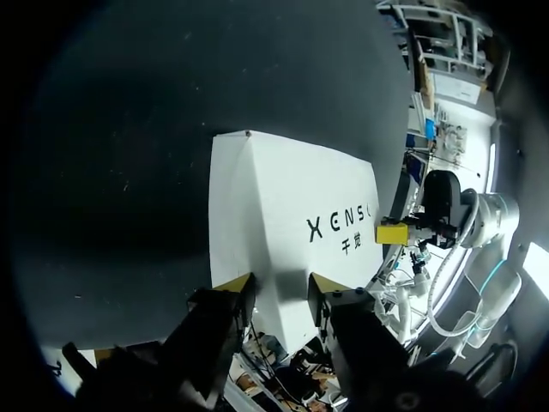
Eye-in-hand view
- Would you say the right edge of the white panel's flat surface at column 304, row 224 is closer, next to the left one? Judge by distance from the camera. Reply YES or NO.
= NO
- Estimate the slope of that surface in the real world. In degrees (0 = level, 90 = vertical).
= 23 degrees
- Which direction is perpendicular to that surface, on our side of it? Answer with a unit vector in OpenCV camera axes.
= [0.63, -0.09, -0.77]
